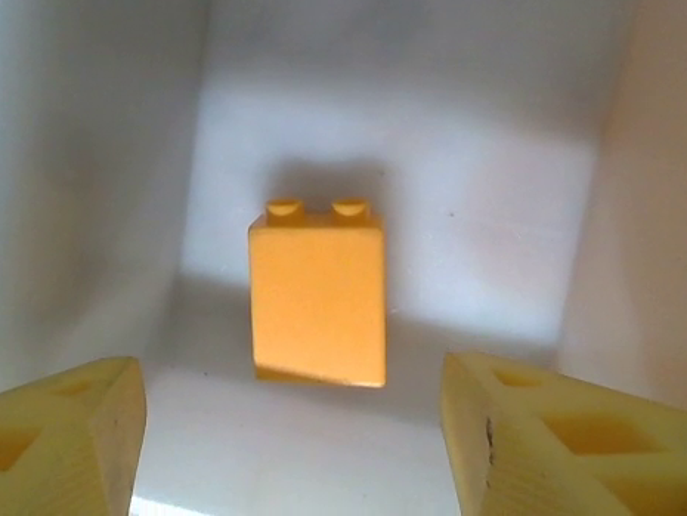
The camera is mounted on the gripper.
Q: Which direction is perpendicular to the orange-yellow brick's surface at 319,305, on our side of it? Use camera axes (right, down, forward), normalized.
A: x=-0.11, y=0.28, z=-0.95
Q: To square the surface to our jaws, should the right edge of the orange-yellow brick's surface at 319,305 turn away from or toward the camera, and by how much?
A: Turn it away from the camera by 12 deg
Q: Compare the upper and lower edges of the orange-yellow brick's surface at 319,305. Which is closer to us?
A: Upper
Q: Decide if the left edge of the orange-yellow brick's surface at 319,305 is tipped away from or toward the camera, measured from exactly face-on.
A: Away
